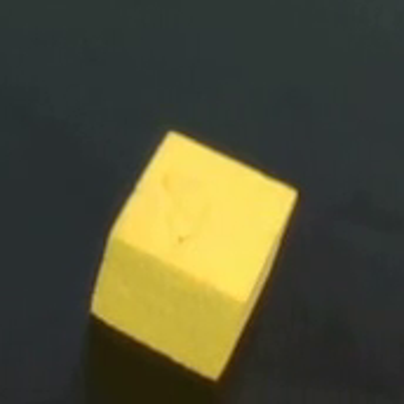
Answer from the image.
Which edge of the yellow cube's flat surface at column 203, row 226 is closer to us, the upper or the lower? Lower.
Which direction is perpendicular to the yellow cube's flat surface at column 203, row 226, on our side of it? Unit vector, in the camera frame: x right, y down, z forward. [0.21, -0.58, -0.79]
